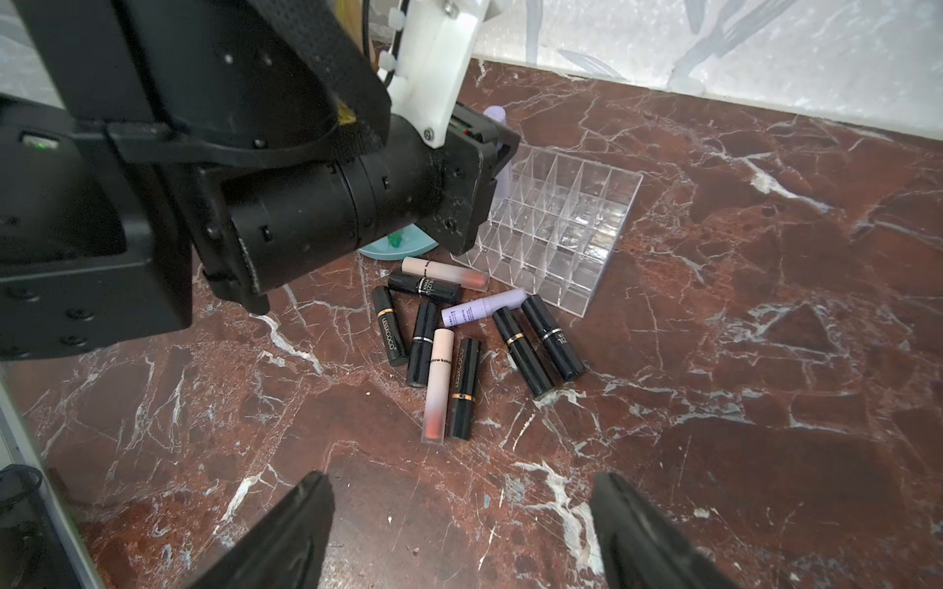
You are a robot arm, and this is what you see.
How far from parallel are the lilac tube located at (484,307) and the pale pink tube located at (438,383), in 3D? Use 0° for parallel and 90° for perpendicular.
71°.

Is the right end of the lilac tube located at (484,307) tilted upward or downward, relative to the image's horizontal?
Up.

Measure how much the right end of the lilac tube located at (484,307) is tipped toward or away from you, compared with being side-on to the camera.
1° away.

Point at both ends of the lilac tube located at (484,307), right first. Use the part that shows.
(526,294) and (442,320)

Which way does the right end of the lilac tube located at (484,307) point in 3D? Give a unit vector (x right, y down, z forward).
x=0.96, y=-0.28, z=-0.01

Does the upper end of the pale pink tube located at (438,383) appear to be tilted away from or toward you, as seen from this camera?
Away.

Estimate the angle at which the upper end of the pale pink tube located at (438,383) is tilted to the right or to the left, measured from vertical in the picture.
6° right.

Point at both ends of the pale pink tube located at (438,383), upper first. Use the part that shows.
(444,328) and (431,443)

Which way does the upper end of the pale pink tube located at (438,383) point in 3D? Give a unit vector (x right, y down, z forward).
x=0.08, y=-0.91, z=0.41

